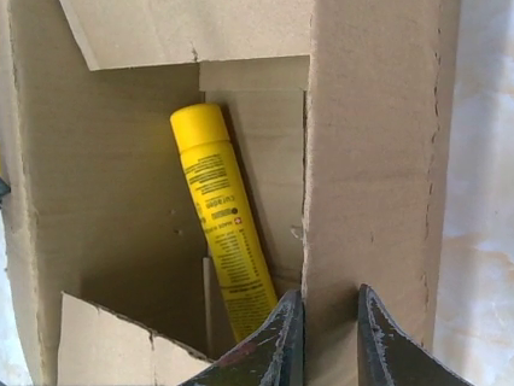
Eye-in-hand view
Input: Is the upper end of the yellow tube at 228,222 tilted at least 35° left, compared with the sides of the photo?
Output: no
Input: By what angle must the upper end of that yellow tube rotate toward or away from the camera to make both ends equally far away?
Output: turn it toward the camera by 4°
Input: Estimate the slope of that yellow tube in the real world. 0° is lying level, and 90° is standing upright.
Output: 3°
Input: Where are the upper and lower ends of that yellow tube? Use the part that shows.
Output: 193,105 and 261,334
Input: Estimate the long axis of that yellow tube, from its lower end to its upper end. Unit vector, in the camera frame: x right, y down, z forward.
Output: [-0.27, -0.96, 0.11]
